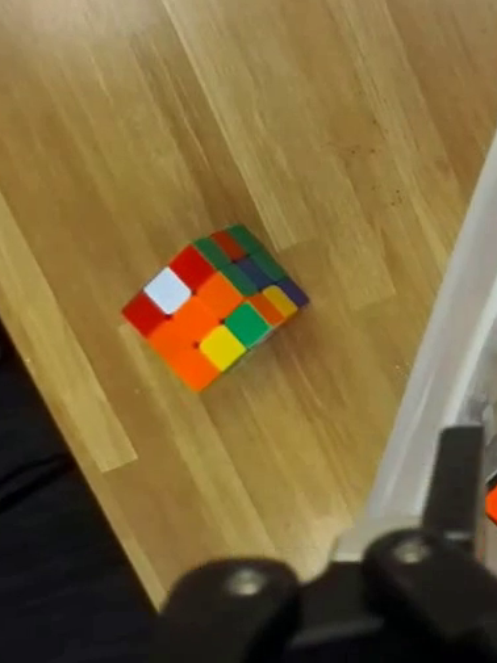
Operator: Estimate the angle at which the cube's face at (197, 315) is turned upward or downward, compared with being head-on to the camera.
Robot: downward by 16 degrees
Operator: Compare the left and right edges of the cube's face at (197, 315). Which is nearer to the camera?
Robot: the right edge
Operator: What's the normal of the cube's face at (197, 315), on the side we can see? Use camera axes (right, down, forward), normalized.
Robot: [-0.39, 0.26, -0.88]
